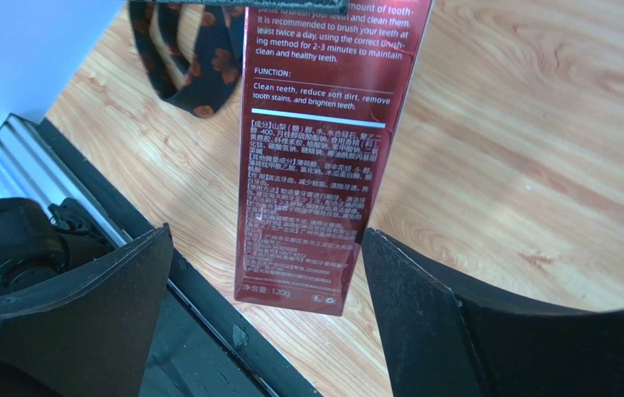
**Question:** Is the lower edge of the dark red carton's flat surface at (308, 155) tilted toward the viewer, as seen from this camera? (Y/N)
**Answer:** N

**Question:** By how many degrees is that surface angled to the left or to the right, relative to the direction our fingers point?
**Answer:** 6° left

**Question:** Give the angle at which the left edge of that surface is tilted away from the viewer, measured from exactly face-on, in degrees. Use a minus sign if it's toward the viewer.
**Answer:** 0

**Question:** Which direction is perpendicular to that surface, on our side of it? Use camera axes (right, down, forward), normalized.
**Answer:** (0.00, 0.48, -0.88)

